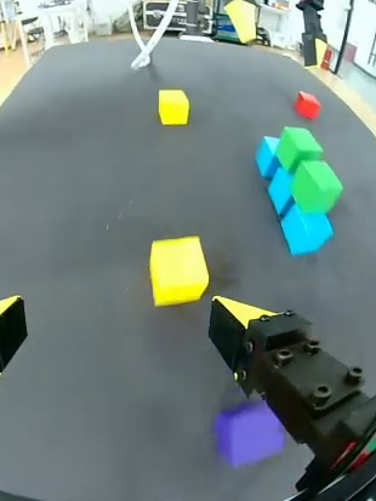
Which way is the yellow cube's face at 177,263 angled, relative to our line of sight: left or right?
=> right
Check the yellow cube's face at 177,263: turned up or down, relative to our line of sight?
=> up
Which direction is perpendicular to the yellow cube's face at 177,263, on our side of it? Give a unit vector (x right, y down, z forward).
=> x=0.17, y=-0.49, z=-0.86
